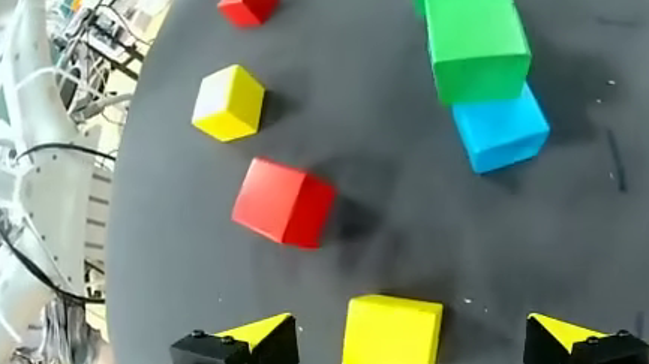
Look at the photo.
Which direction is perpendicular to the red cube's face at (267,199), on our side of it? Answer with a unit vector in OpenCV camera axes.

(-0.42, -0.26, -0.87)

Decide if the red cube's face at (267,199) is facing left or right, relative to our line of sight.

left

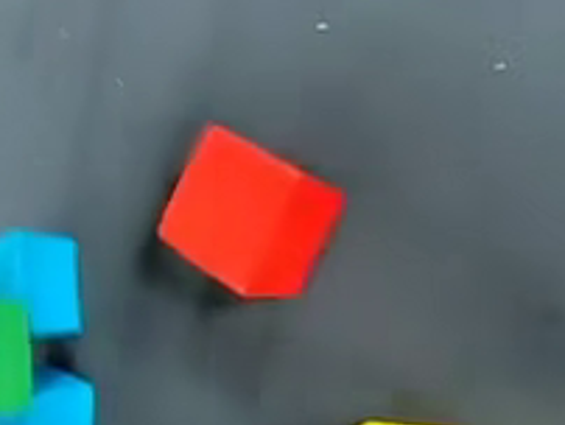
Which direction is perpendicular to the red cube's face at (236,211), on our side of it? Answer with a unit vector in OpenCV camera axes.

(-0.44, -0.17, -0.88)

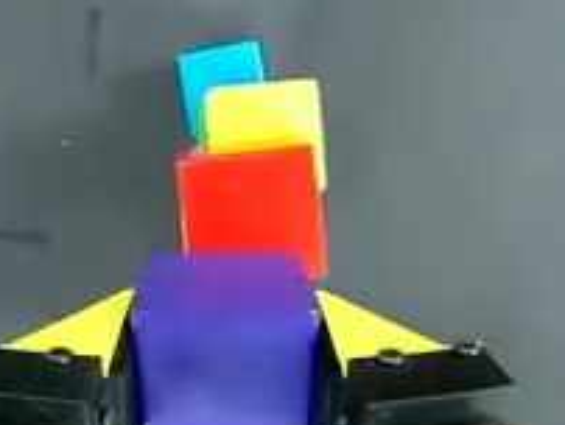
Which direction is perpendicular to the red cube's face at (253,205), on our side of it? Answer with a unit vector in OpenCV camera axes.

(0.06, 0.20, -0.98)

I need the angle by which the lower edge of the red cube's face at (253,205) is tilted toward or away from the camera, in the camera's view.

11 degrees away

